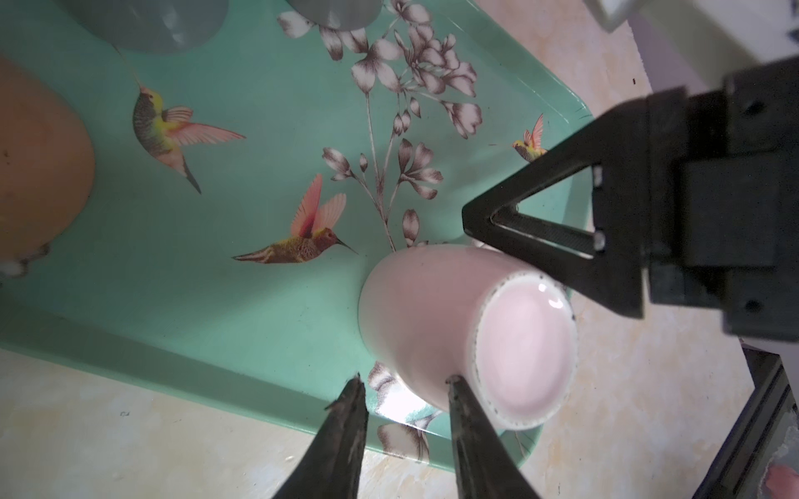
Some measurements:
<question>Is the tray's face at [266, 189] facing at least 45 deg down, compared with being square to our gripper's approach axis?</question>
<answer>no</answer>
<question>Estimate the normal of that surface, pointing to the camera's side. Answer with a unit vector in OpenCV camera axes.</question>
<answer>x=0.35, y=-0.06, z=-0.93</answer>
